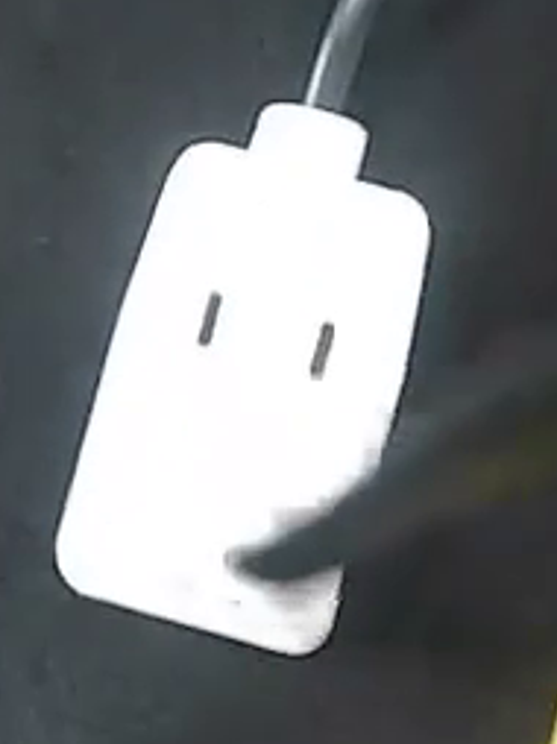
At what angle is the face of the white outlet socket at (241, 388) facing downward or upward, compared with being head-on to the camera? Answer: 2° up
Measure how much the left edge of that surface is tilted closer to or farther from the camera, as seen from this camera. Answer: 6° closer
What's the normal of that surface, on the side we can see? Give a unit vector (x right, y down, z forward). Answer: [0.13, -0.05, -0.99]
